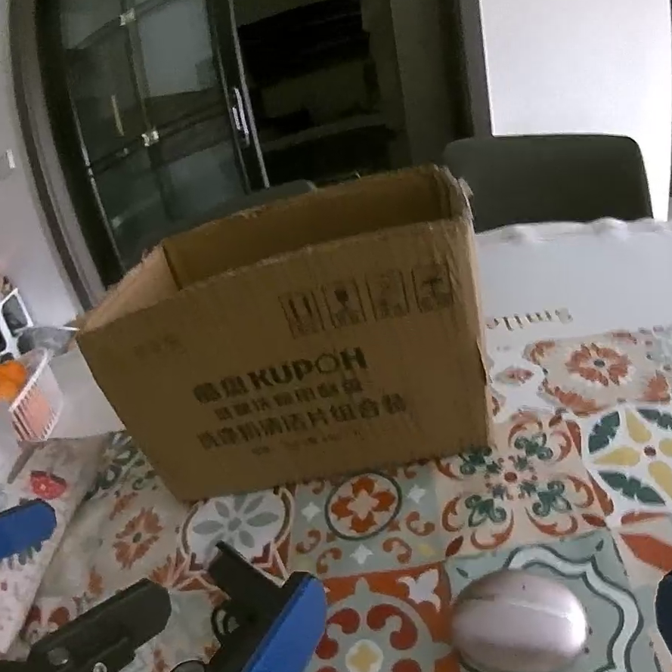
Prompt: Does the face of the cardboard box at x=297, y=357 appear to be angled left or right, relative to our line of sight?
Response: left

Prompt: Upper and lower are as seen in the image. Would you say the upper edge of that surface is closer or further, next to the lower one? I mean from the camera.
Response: closer

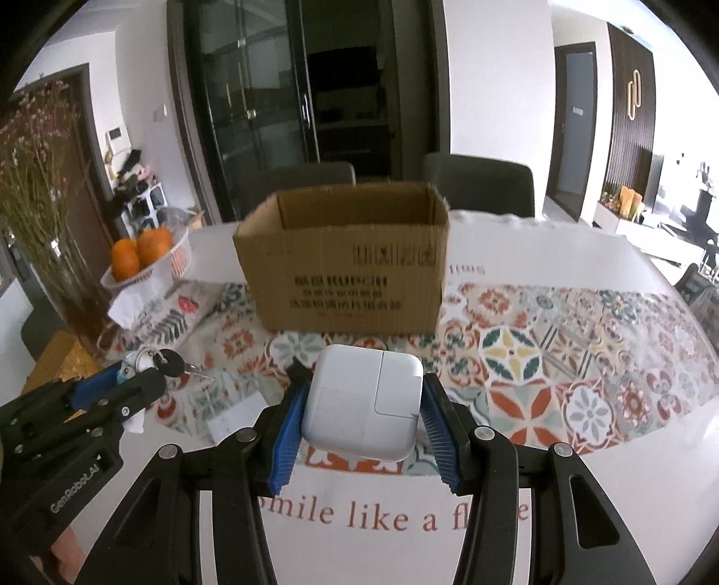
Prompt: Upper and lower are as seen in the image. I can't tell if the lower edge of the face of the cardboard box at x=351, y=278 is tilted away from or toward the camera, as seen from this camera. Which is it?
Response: away from the camera

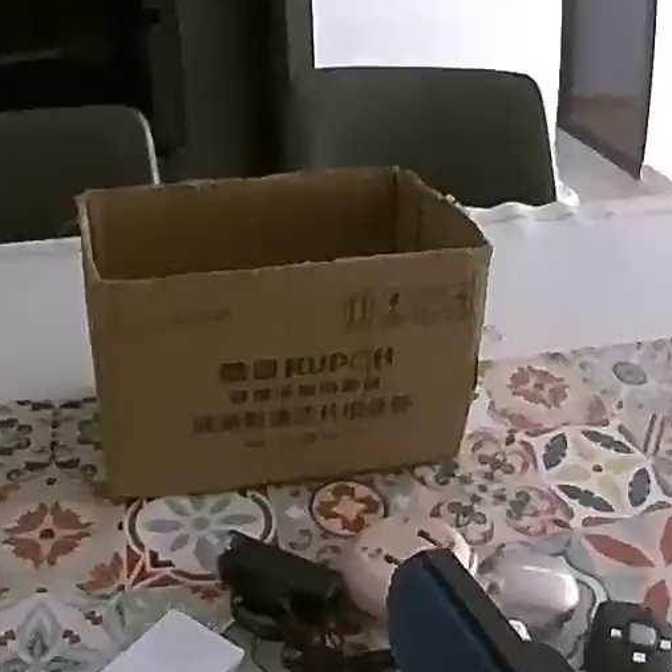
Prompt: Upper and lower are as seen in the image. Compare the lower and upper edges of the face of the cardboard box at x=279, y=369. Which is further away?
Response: the lower edge

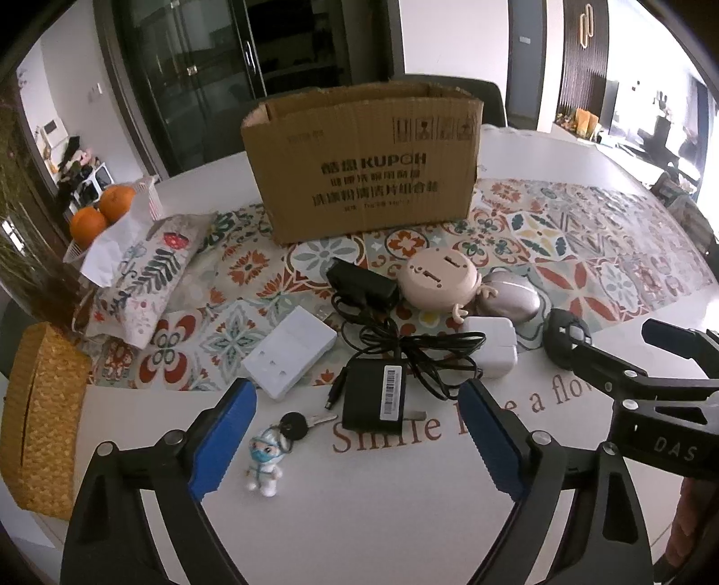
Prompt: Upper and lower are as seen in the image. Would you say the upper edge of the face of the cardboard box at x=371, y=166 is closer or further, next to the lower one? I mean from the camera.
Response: closer

